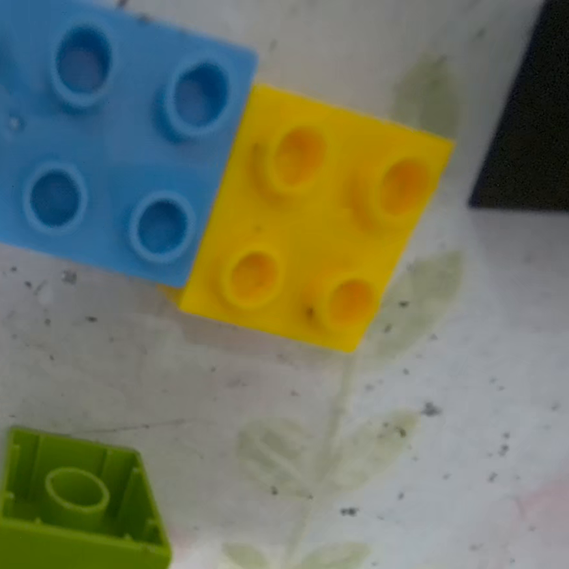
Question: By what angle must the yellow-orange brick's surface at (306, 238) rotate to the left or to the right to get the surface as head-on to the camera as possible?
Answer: turn it 27° to the left

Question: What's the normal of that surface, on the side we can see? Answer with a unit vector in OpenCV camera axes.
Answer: [0.42, 0.20, -0.88]

